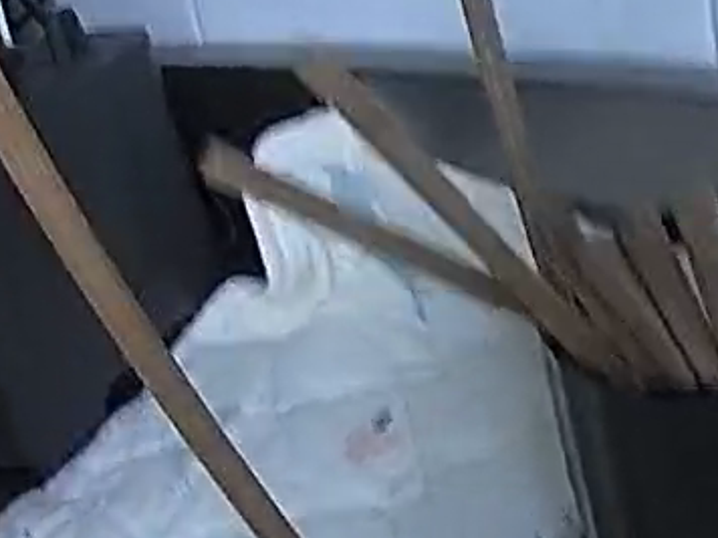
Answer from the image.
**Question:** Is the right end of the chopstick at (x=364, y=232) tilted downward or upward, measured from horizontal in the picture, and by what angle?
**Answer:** Down by 24°.

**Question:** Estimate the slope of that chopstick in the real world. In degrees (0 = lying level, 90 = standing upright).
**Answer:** 45°.

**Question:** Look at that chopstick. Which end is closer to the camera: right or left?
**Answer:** Left.

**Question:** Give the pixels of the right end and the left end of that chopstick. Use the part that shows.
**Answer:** (x=530, y=306) and (x=200, y=158)

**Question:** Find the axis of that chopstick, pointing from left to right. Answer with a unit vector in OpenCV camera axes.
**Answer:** (0.83, 0.36, 0.42)

